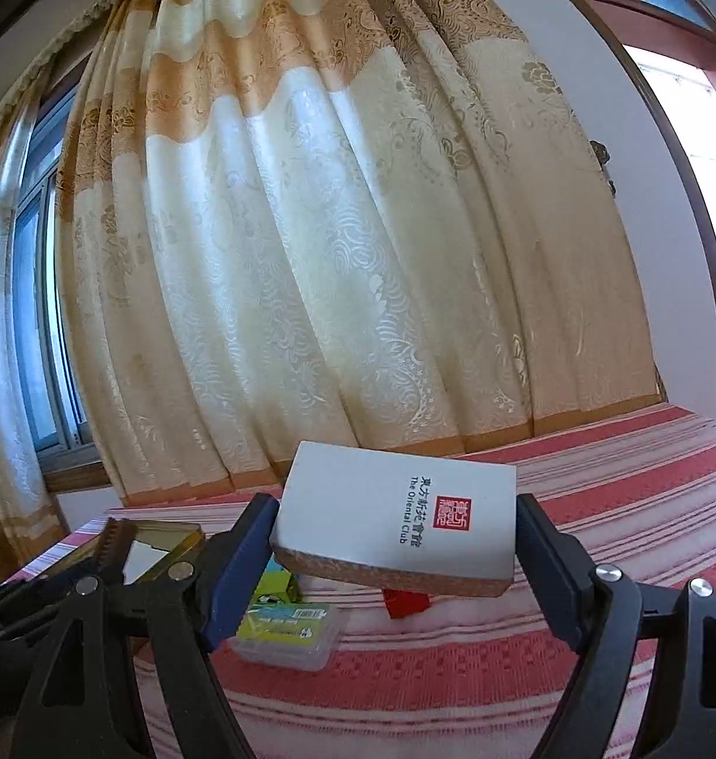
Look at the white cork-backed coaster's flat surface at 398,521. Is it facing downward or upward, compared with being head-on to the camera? up
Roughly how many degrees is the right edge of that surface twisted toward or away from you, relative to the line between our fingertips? 2 deg toward
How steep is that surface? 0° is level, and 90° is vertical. 39 deg
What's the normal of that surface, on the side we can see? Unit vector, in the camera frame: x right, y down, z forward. (-0.10, -0.71, -0.70)
